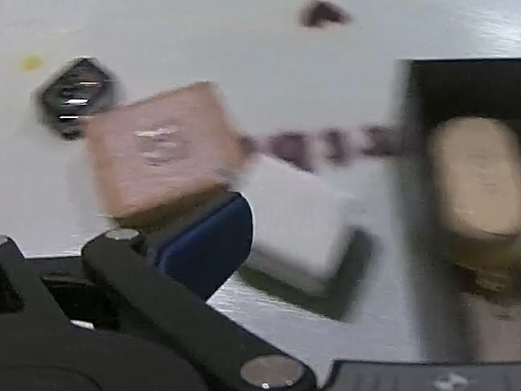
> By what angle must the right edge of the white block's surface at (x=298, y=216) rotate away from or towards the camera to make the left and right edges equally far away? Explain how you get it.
Normal (right, down, forward): x=0.03, y=-0.48, z=-0.88
Result: Turn it 5 degrees towards the camera.
